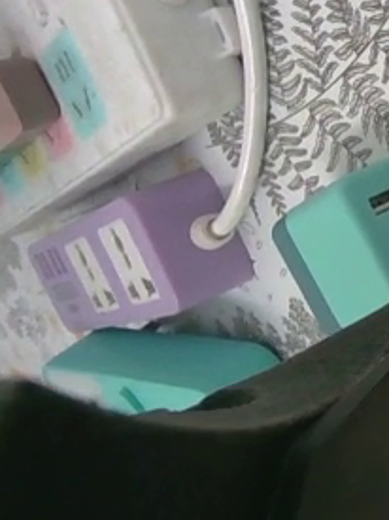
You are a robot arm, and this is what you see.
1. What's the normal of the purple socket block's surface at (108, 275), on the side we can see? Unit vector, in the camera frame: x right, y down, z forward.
x=-0.85, y=0.39, z=-0.35
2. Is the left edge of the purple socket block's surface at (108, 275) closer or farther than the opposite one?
farther
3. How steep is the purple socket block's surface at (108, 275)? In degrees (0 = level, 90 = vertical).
0°
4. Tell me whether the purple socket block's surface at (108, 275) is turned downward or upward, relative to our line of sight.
down
